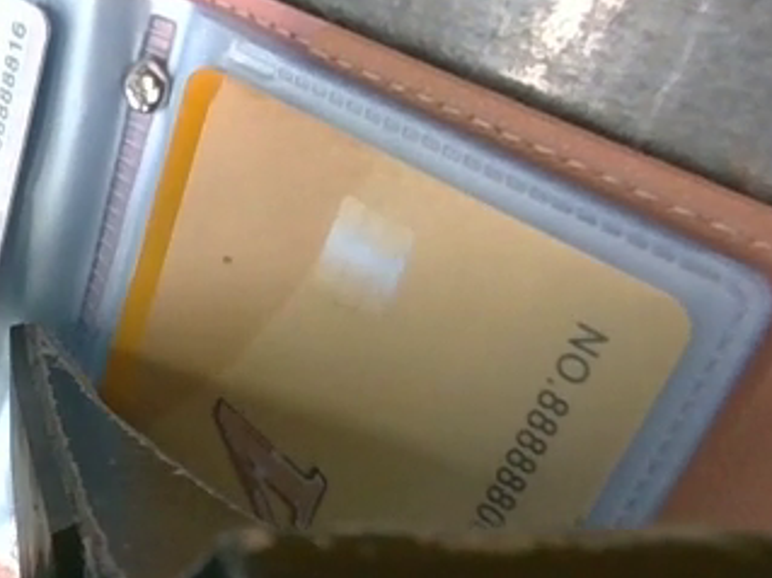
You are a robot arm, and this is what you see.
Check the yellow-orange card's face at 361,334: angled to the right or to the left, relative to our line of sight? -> To the left
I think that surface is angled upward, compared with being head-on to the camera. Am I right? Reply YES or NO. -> NO
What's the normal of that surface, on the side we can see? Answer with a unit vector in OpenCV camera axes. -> x=-0.46, y=0.21, z=-0.86
